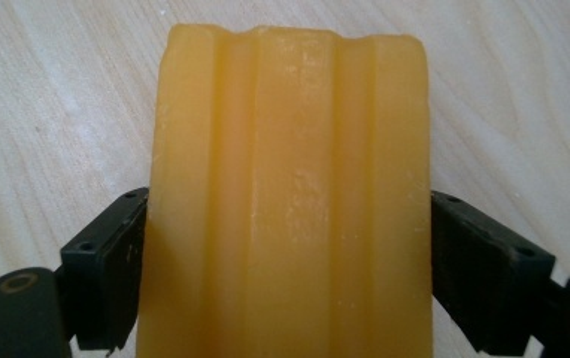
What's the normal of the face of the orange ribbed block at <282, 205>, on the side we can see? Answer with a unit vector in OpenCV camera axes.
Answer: [0.09, -0.14, -0.99]
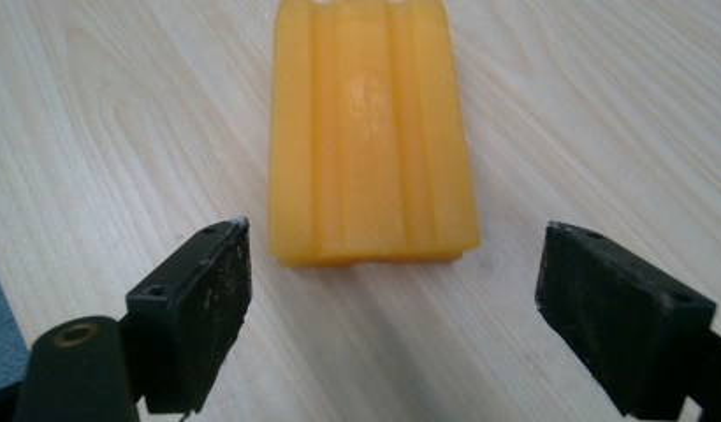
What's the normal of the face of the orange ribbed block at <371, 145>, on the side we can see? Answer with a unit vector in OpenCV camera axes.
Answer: [0.04, -0.27, -0.96]
